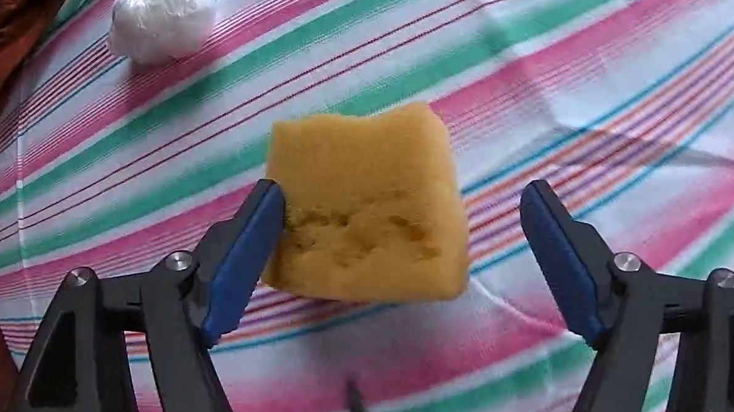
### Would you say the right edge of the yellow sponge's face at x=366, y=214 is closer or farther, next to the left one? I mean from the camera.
closer

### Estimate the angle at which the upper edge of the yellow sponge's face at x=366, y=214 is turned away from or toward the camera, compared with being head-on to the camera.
away from the camera by 1 degree

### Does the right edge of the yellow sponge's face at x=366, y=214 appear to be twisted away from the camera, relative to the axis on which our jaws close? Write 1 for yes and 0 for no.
0

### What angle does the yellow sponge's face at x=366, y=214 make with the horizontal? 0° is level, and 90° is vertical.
5 degrees

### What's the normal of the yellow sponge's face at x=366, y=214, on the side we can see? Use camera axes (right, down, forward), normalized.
[-0.33, -0.05, -0.94]

